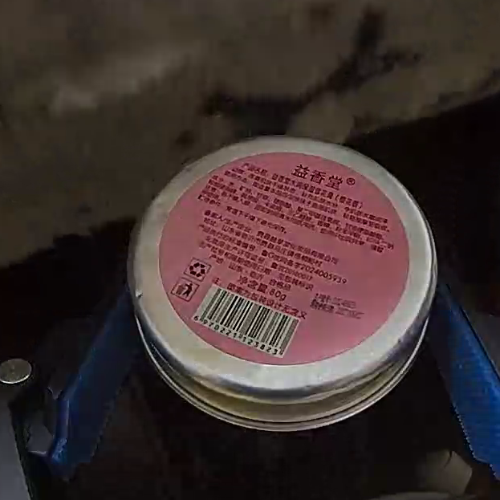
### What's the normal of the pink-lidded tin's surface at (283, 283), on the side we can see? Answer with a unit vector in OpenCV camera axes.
(-0.04, -0.51, -0.86)

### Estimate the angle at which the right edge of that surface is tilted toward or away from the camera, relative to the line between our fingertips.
0°

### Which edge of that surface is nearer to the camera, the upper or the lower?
Lower

